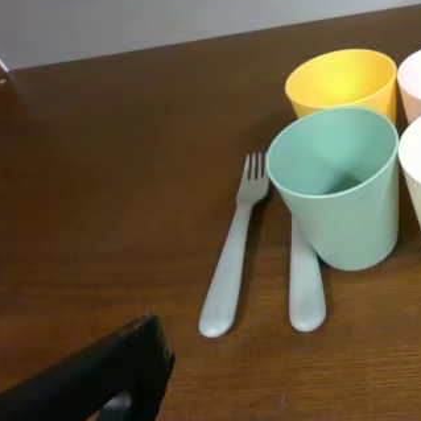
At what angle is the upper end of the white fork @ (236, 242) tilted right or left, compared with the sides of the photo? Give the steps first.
Ends: upper (259, 153); lower (210, 337)
Result: Right by 15 deg

